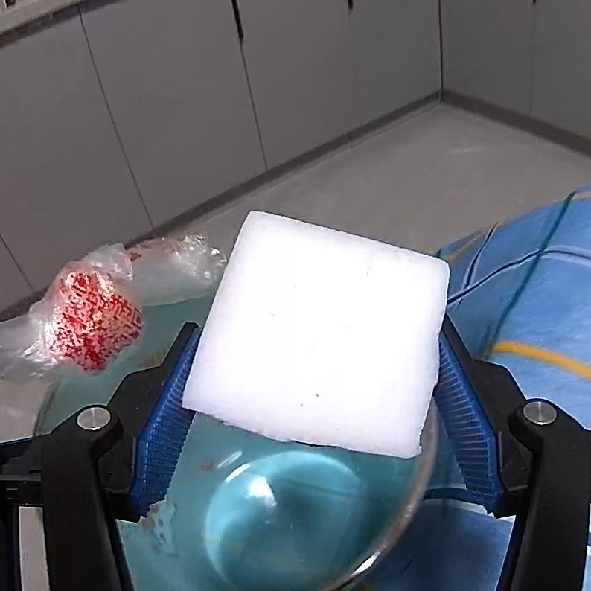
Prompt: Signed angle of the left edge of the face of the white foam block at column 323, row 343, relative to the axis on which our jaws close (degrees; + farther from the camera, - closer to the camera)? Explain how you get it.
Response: Normal (right, down, forward): x=0.05, y=-0.32, z=-0.95
Line between the fingertips: x=1.00, y=0.01, z=-0.03
Result: -4

